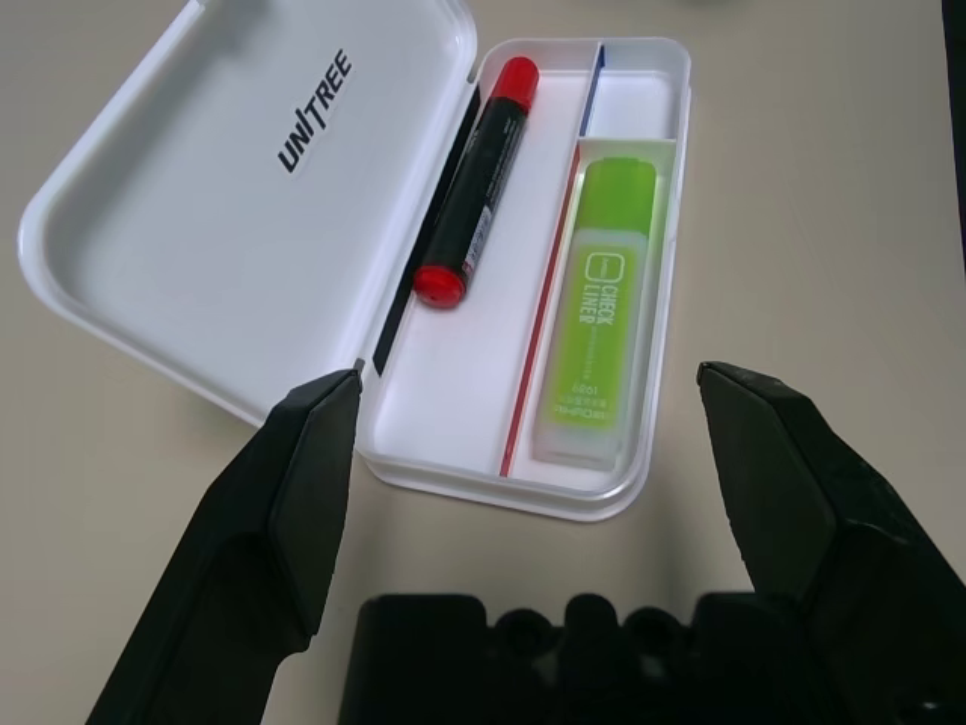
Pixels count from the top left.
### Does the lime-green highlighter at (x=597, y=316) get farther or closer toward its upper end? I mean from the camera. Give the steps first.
Ends: upper (x=621, y=157); lower (x=574, y=466)
Axis, lower to upper (right, down, forward): x=0.22, y=-0.86, z=0.46
Result: farther

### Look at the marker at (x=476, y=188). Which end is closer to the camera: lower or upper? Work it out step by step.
Ends: upper (x=524, y=57); lower (x=433, y=306)
Axis, lower to upper (right, down, forward): x=0.25, y=-0.84, z=0.47
Result: lower

